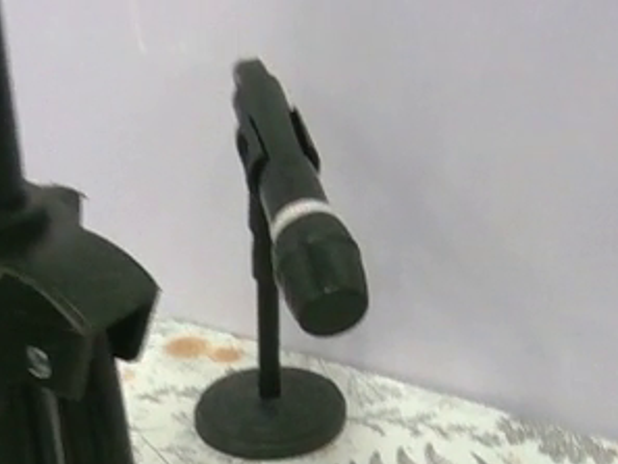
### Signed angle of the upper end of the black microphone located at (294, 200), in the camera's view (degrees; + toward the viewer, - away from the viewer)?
-51

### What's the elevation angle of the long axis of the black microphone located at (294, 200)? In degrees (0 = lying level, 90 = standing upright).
19°

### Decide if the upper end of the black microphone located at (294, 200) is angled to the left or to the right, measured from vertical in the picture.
To the left

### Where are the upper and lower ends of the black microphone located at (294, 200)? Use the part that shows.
(245, 59) and (339, 333)

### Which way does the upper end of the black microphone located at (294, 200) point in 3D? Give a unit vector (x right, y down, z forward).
[-0.24, -0.63, 0.74]

